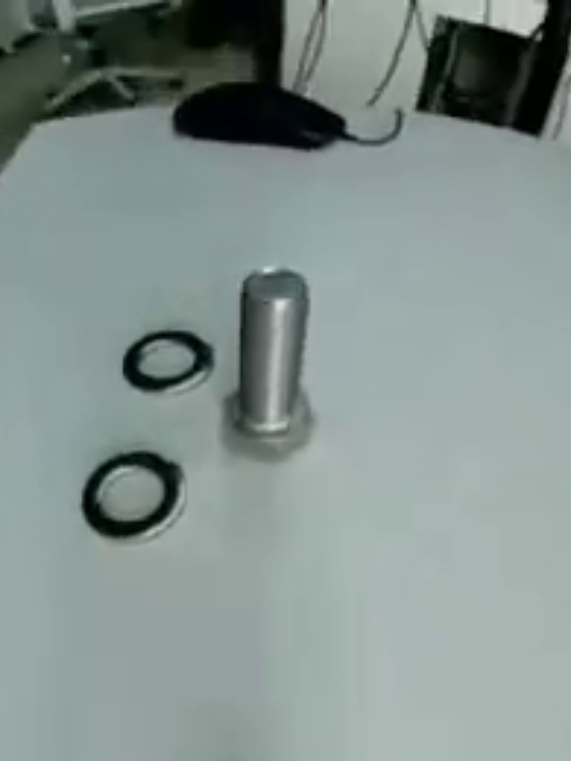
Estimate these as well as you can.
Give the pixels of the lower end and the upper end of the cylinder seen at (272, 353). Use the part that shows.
(266, 437) and (277, 269)

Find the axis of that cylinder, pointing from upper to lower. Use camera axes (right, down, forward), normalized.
[-0.06, 0.71, 0.70]

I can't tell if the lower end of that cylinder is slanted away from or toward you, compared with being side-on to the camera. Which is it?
away

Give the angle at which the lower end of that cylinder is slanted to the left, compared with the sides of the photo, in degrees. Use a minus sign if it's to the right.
4

